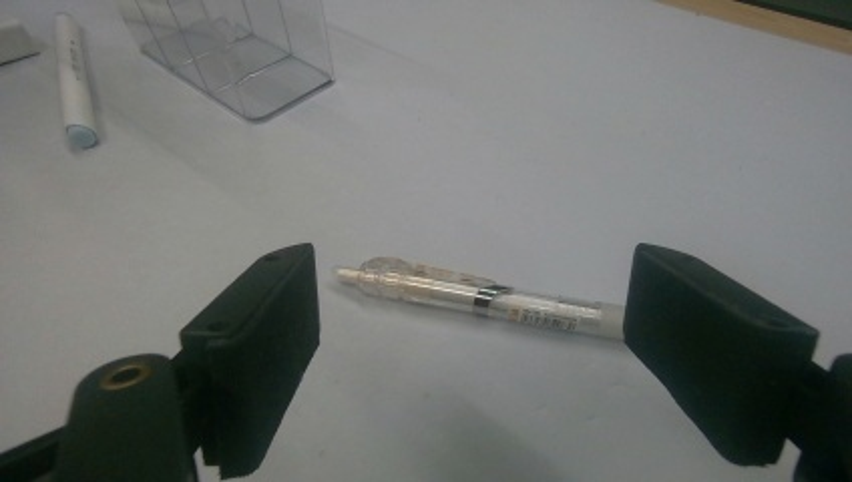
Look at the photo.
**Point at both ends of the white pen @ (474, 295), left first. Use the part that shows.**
(337, 266) and (623, 327)

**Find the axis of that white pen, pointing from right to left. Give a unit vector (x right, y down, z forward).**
(-0.97, -0.19, 0.17)

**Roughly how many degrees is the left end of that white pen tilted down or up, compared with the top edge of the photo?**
12° up

